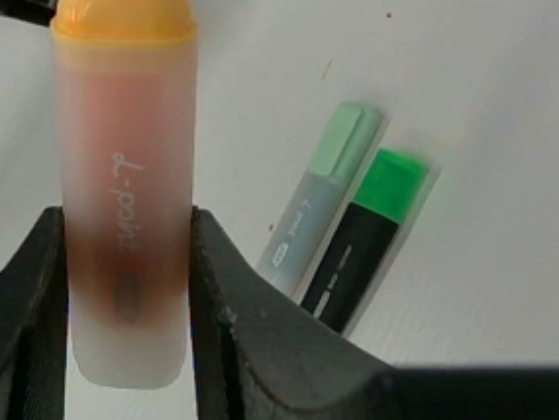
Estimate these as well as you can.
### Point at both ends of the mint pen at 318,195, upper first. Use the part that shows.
365,104 and 271,285

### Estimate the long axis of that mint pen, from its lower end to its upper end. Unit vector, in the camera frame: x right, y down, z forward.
x=0.47, y=-0.88, z=0.08

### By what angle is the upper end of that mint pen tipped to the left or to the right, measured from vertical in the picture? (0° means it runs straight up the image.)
28 degrees to the right.

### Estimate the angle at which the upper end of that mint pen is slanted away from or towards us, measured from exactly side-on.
7 degrees away from us.

